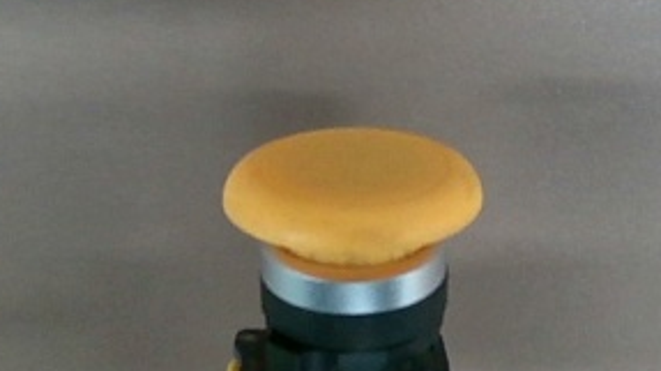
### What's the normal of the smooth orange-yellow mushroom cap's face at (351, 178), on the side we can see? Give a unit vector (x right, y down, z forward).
(-0.03, -0.86, -0.51)

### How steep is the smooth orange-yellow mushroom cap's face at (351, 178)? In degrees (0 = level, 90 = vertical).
77 degrees

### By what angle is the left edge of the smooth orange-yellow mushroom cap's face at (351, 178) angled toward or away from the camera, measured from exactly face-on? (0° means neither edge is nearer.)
2 degrees away from the camera

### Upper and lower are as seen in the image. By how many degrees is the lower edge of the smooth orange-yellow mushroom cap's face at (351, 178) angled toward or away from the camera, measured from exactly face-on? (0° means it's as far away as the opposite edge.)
60 degrees toward the camera

